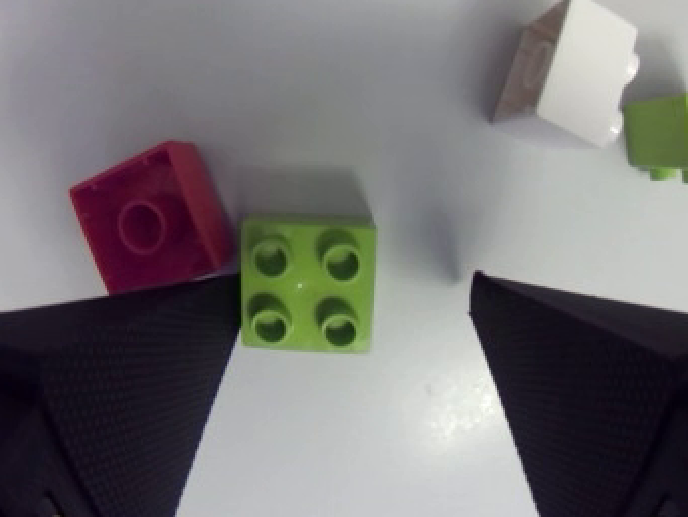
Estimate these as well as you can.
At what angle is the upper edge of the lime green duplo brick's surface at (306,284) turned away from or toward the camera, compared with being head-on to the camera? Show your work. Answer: Normal (right, down, forward): [0.01, 0.20, -0.98]
Result: 15 deg toward
